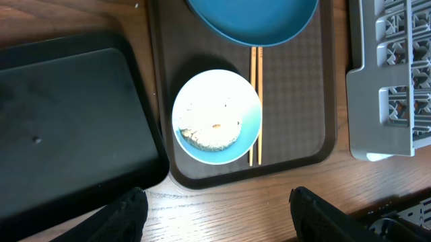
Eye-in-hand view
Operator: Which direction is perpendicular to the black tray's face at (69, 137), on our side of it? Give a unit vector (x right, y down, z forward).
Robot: (0.32, 0.07, -0.95)
